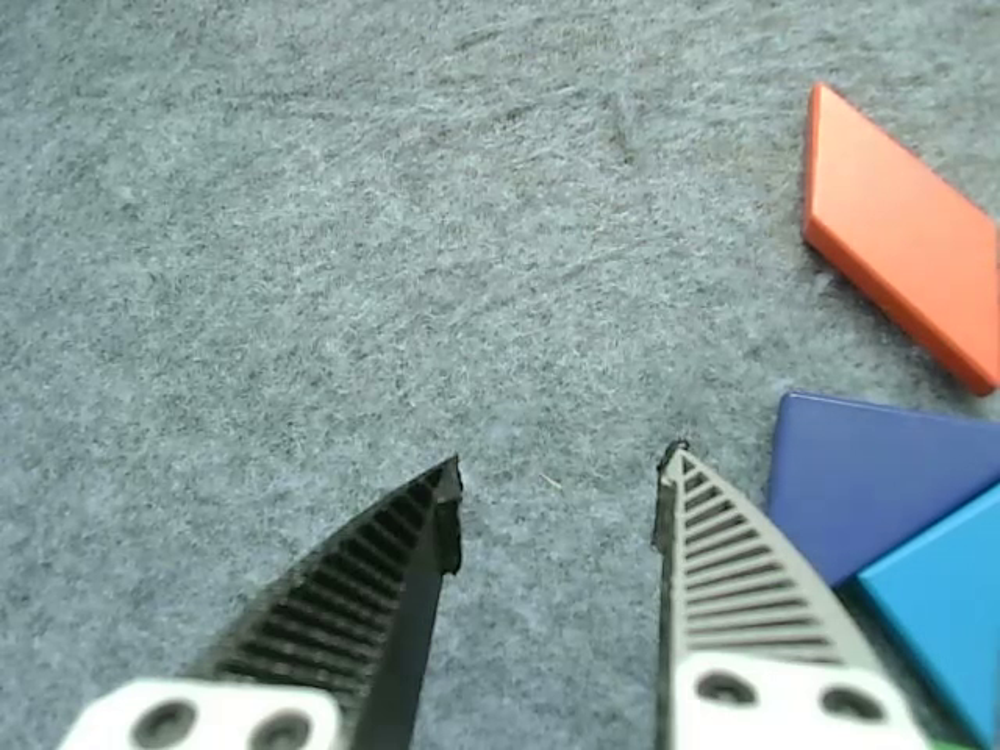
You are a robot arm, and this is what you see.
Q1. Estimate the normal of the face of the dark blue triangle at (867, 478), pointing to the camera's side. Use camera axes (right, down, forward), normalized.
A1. (-0.20, -0.24, -0.95)

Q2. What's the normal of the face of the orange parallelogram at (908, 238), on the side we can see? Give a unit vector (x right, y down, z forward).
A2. (-0.19, -0.26, -0.95)

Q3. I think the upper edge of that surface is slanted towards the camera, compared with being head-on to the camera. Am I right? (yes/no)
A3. no

